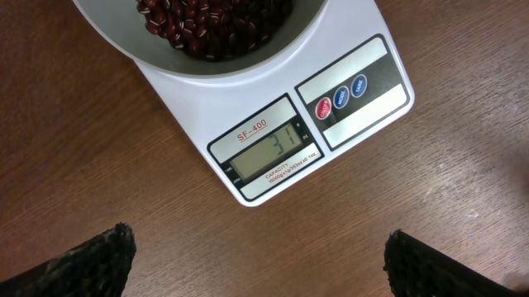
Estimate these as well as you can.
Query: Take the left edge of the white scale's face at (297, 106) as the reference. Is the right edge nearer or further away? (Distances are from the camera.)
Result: further away
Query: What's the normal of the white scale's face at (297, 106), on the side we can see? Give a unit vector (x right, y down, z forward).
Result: (0.09, 0.28, -0.95)
